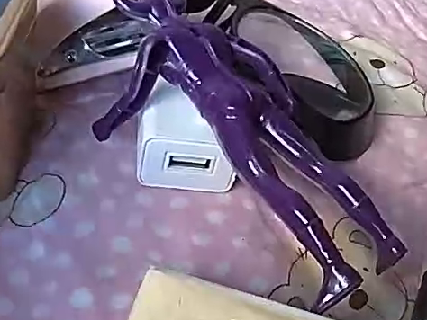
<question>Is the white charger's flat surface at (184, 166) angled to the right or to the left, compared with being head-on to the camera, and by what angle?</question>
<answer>To the right by 4 degrees</answer>
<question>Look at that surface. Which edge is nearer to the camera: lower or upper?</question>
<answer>The upper edge</answer>
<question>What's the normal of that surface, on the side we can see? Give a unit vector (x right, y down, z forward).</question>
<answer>(0.09, 0.58, -0.81)</answer>
